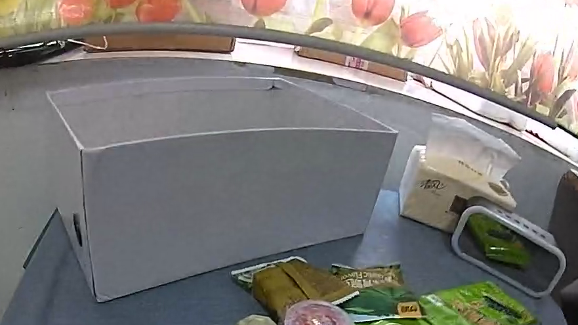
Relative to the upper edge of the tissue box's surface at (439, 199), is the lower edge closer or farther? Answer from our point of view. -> Farther.
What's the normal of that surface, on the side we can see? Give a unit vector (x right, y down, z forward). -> (-0.22, 0.30, -0.93)
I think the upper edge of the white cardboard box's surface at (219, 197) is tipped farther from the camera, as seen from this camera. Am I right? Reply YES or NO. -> NO
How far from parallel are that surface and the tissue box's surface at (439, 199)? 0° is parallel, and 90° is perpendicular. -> 50 deg.
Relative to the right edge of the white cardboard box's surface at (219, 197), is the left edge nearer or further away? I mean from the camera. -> Nearer.
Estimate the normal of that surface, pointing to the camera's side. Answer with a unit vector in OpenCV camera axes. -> (0.59, 0.40, -0.70)
